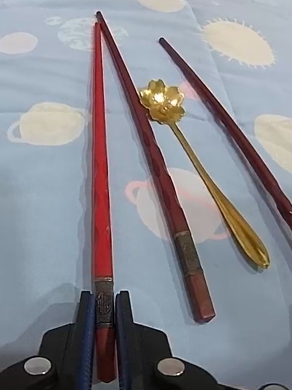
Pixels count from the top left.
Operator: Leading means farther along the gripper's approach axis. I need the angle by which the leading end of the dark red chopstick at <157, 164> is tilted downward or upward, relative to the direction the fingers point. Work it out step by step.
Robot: Ends: upper <97, 12>; lower <206, 321>
Axis, lower to upper (right, down, forward): (-0.25, -0.84, 0.49)
Fingers: (-0.13, -0.21, 0.97)
Result: 46° up
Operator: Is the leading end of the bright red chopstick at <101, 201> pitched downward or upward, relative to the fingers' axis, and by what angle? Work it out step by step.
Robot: Ends: upper <96, 21>; lower <106, 382>
Axis, lower to upper (right, down, forward): (-0.09, -0.83, 0.54)
Fingers: (-0.13, -0.21, 0.97)
Result: 44° up
